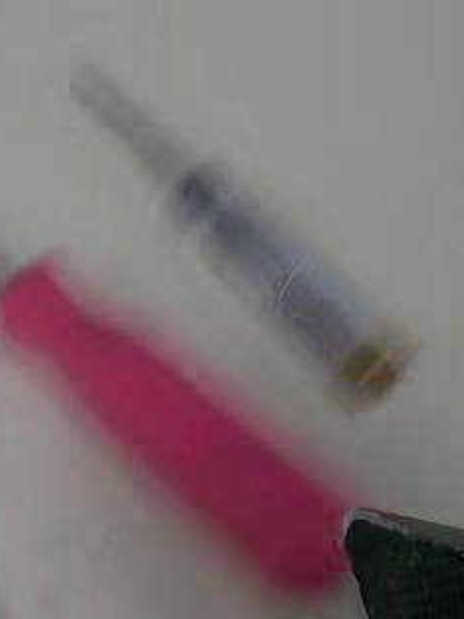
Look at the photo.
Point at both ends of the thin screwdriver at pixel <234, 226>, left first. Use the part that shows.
<73, 67> and <393, 385>
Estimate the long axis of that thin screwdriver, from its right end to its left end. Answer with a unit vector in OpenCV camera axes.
x=-0.60, y=-0.66, z=0.45
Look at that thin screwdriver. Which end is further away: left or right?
left
